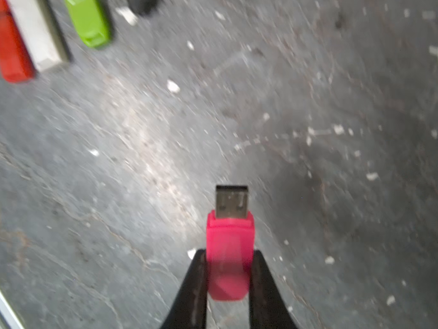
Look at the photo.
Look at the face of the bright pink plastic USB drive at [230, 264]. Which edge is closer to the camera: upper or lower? Upper
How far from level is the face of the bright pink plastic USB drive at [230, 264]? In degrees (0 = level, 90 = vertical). 9 degrees
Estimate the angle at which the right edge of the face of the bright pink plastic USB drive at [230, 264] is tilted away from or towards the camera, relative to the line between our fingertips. Away by 1 degree
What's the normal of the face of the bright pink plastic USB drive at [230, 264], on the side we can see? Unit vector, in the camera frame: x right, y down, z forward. (-0.04, 0.37, -0.93)
